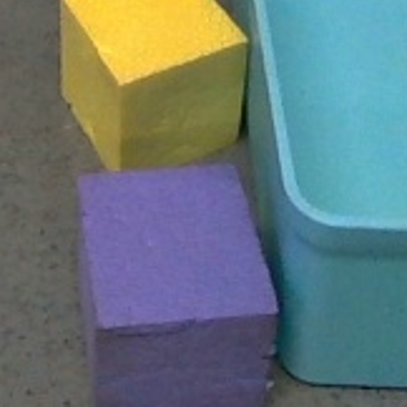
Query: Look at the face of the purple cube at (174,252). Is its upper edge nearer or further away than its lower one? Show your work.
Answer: Normal (right, down, forward): [0.08, -0.62, -0.78]
Result: further away
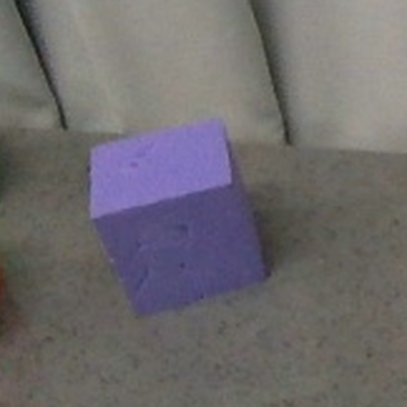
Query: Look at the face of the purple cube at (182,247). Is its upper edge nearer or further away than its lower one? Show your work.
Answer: Normal (right, down, forward): [0.13, 0.57, -0.81]
Result: nearer
